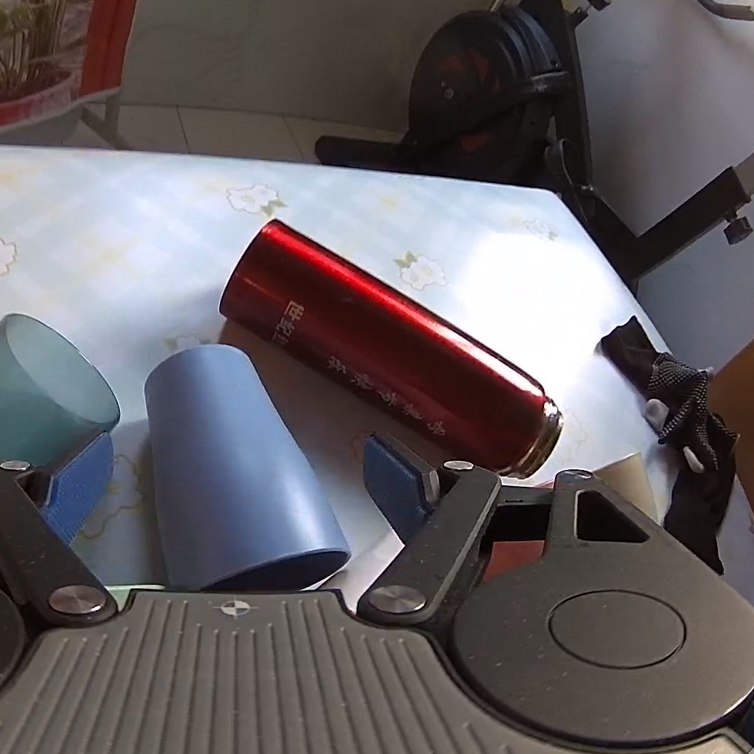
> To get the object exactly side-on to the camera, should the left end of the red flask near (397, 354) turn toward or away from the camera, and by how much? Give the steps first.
Ends: left (240, 259); right (551, 450)
Axis, right to left (right, down, forward): (-0.85, -0.52, -0.12)
Result: Turn it away from the camera by 8 degrees.
